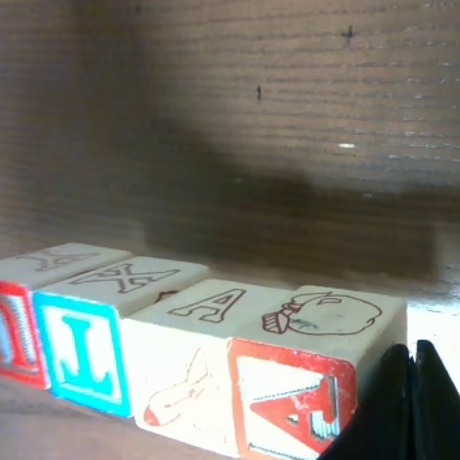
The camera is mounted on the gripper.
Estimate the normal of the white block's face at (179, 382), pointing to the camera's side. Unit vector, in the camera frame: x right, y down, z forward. x=-0.63, y=0.19, z=-0.75
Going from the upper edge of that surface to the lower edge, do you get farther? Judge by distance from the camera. yes
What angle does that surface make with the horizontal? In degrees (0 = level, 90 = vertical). 3 deg
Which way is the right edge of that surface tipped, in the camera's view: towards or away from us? towards
